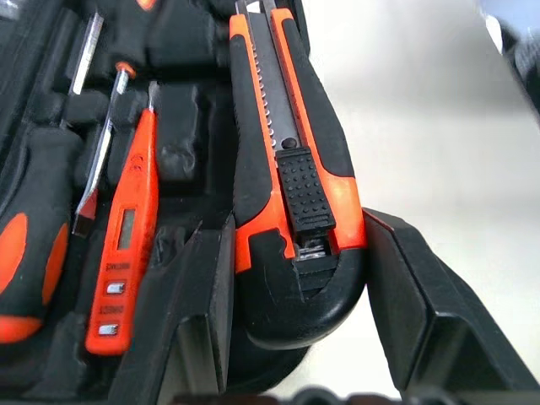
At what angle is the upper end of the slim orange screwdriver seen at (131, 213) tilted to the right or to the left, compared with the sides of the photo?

11° to the right

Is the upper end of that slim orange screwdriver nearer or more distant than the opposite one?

more distant

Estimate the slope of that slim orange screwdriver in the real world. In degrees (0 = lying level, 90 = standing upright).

1°

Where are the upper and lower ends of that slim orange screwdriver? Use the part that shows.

(157, 82) and (105, 354)

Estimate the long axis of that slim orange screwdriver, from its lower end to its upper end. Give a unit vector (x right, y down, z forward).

(-0.02, -0.88, 0.47)

